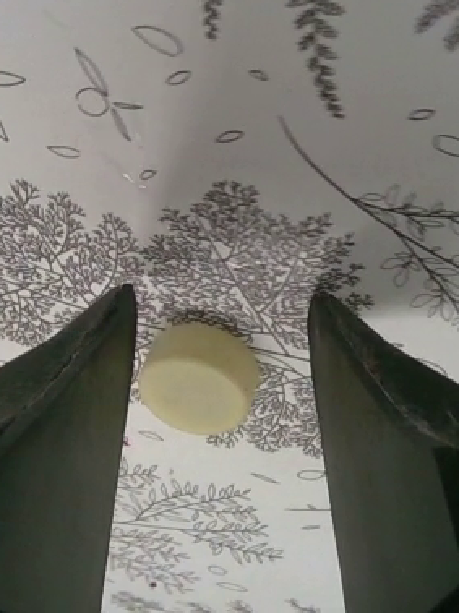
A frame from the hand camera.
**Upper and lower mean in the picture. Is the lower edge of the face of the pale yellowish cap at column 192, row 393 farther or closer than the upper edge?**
Farther.

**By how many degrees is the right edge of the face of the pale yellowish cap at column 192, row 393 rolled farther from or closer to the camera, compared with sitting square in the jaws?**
Closer by 13 degrees.

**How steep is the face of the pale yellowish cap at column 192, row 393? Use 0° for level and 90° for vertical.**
4 degrees.

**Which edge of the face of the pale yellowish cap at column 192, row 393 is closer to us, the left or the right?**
Right.

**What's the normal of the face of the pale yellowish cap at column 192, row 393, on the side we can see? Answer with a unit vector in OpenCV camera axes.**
[-0.23, 0.61, -0.76]

